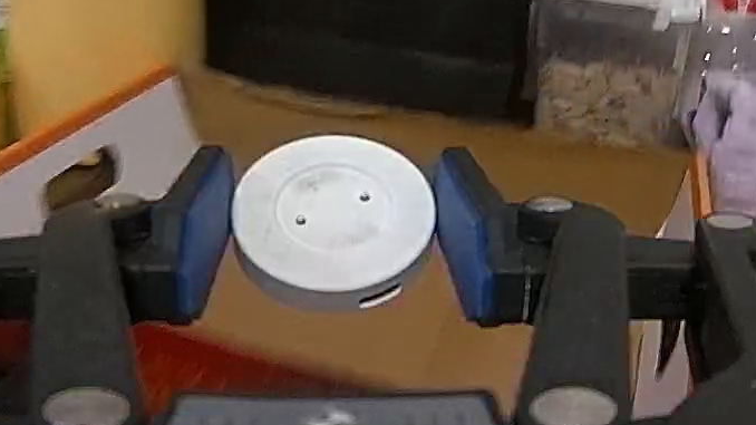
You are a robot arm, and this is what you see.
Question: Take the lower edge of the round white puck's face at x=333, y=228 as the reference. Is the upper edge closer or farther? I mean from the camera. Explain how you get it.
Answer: Normal (right, down, forward): (-0.04, -0.53, -0.85)
Result: farther

